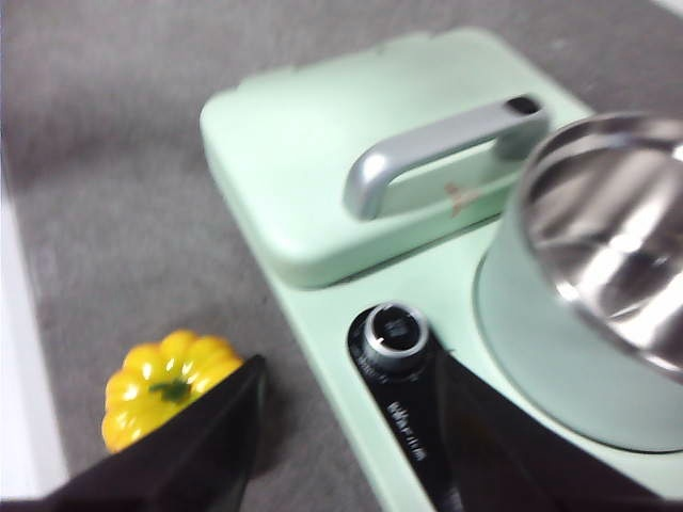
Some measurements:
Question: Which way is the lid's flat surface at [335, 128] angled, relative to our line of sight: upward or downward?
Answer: up

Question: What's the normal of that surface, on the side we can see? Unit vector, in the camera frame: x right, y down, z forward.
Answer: x=0.02, y=-0.57, z=-0.82

